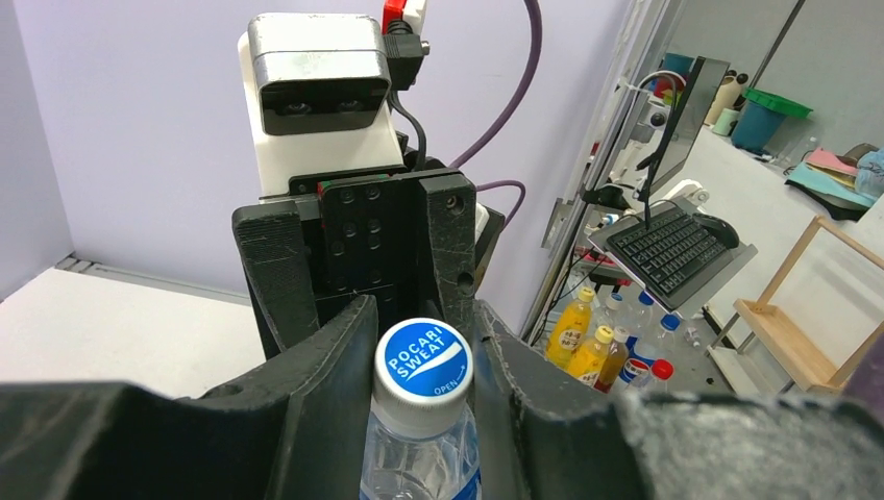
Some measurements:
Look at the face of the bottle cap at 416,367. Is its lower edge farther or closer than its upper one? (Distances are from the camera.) closer
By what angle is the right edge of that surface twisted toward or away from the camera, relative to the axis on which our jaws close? away by 6°
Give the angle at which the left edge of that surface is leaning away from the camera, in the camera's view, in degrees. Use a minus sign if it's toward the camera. -4
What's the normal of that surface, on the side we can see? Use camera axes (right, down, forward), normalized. x=0.10, y=-0.65, z=-0.75
